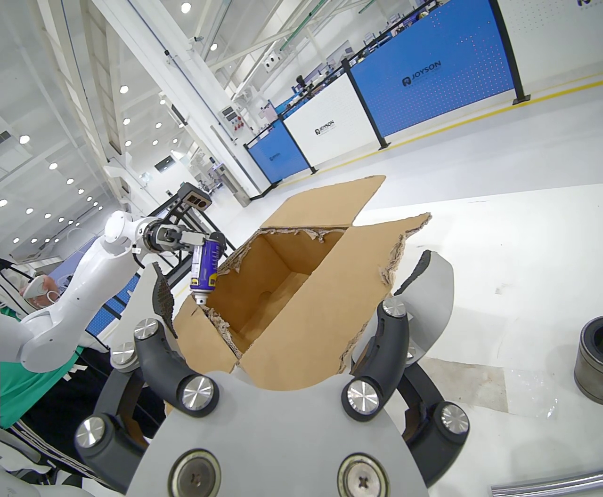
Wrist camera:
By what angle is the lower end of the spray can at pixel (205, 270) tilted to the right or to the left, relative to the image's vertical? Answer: Left by 9 deg
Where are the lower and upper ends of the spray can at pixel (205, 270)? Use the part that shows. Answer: (200, 304) and (210, 238)
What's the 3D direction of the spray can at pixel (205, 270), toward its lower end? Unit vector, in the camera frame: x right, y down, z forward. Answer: (-0.13, 0.99, -0.05)
